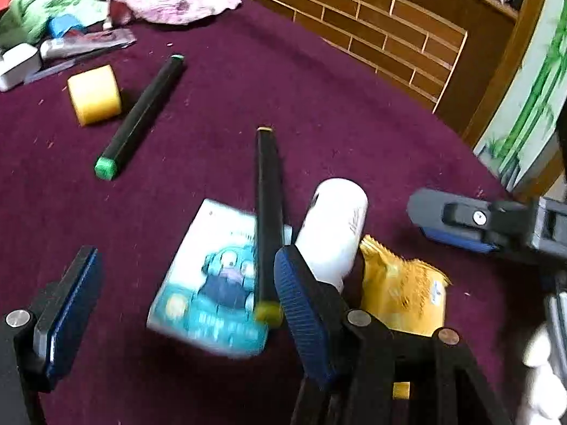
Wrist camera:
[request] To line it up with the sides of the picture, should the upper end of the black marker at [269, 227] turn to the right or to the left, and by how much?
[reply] Turn it 2 degrees left.
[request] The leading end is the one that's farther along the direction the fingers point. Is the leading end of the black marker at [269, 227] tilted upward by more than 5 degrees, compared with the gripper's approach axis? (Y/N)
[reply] Y
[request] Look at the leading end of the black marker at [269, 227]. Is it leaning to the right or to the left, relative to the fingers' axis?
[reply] Right.
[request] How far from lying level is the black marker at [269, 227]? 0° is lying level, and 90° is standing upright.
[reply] 11 degrees.
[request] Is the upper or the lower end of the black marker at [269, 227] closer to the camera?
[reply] Lower.
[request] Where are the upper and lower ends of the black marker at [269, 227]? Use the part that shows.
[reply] [269, 126] and [263, 328]
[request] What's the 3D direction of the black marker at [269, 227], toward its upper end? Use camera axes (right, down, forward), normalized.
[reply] [-0.02, -0.71, 0.70]
